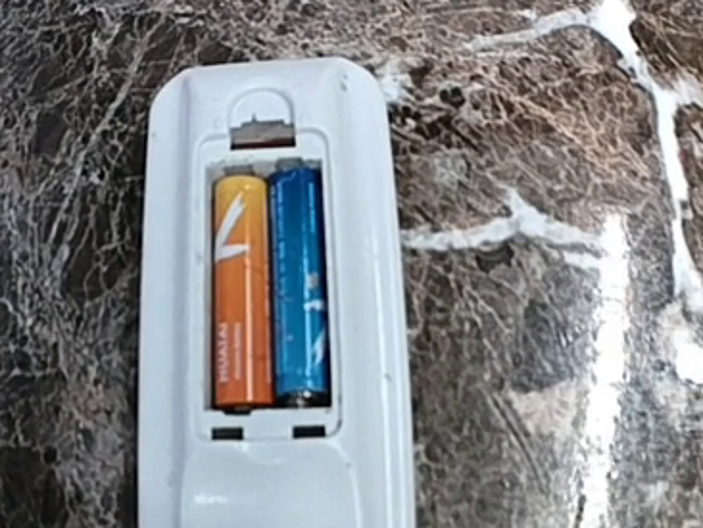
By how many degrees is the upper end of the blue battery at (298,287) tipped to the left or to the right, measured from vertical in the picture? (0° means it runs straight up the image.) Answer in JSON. {"direction": "left", "degrees": 2}
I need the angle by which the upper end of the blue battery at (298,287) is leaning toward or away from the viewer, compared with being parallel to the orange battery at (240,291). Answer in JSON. {"direction": "none", "degrees": 0}
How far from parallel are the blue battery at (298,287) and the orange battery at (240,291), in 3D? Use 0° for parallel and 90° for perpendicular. 1 deg
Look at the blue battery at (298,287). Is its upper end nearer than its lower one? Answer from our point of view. no
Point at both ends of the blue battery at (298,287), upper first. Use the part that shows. (293,167) and (301,406)
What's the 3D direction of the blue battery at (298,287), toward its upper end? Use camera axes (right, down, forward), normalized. [-0.06, -0.95, 0.31]
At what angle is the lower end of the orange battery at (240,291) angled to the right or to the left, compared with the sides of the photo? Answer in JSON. {"direction": "right", "degrees": 2}
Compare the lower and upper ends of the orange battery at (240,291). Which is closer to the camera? lower
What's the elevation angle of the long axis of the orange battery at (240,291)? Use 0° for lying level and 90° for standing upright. 1 deg
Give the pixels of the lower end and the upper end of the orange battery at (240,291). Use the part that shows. (244,407) and (237,175)
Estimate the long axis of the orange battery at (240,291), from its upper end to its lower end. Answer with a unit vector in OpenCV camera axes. [0.07, 0.95, -0.31]
